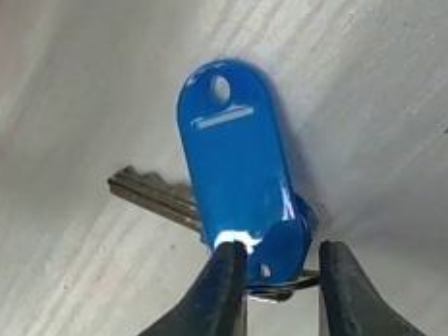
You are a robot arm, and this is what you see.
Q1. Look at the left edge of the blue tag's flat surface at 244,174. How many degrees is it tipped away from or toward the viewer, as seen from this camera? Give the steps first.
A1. Normal (right, down, forward): [-0.42, 0.19, -0.89]
Result: 24 degrees away from the viewer

